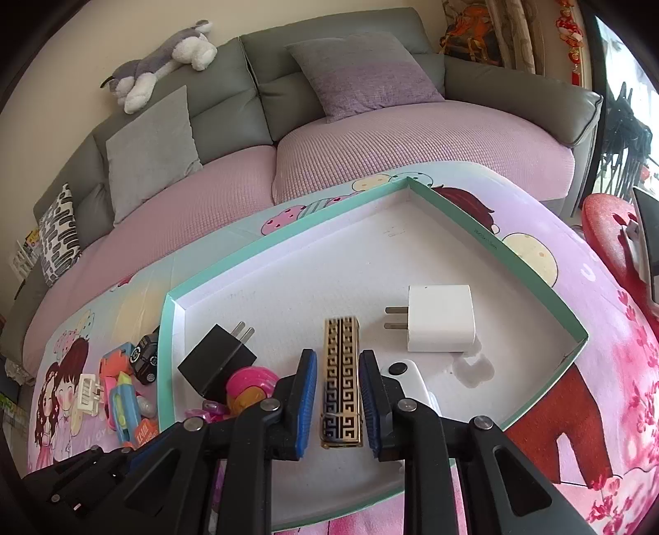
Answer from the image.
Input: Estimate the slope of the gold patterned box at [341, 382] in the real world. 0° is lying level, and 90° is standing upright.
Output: 6°.
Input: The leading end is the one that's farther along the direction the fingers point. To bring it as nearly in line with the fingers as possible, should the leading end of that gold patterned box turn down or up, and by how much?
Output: Turn it down by 29°.
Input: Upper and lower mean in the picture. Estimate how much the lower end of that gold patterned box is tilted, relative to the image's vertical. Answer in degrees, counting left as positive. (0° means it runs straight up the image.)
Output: -2
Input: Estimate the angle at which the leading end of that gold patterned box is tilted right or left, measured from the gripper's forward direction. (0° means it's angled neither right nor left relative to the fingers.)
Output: Left by 1°.
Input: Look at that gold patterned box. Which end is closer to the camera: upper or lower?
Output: The lower end.
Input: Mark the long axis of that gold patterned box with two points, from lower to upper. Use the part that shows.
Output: [343, 448] and [338, 316]
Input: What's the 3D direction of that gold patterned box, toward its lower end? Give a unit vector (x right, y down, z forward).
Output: (0.00, 0.63, -0.78)
